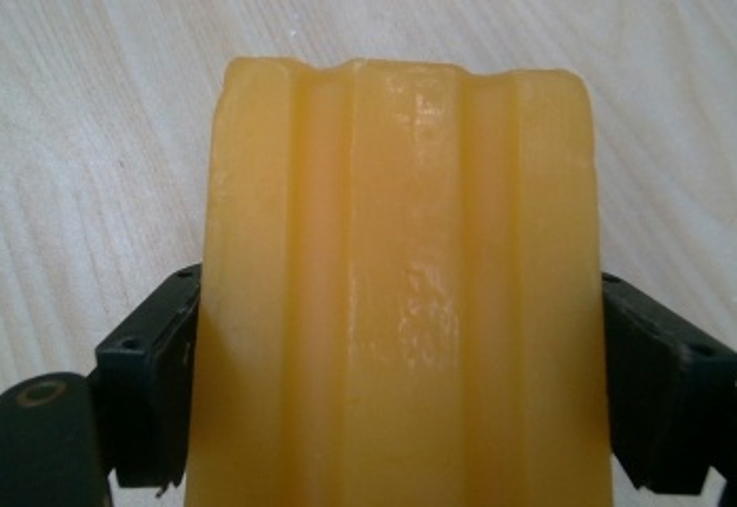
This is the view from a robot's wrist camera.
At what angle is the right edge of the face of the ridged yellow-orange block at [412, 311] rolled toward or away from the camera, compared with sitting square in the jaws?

0°

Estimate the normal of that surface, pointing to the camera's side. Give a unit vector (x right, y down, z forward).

(0.06, -0.09, -0.99)

